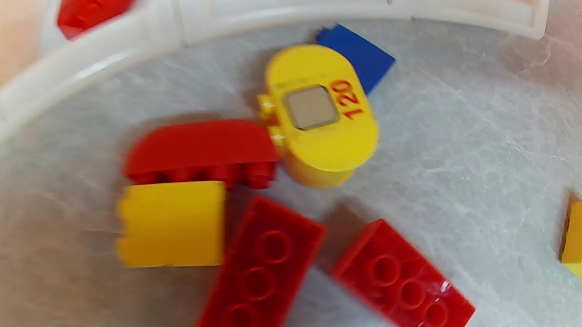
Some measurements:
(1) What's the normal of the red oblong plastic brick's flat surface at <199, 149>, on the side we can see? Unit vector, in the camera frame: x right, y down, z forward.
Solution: [0.09, -0.32, -0.94]
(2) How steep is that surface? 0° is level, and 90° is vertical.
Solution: 2 degrees.
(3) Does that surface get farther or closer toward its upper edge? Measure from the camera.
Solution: Farther.
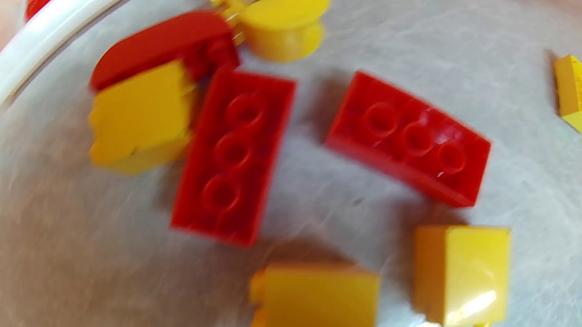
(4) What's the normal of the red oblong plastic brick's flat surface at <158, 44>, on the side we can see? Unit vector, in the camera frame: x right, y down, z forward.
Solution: [0.00, -0.20, -0.98]
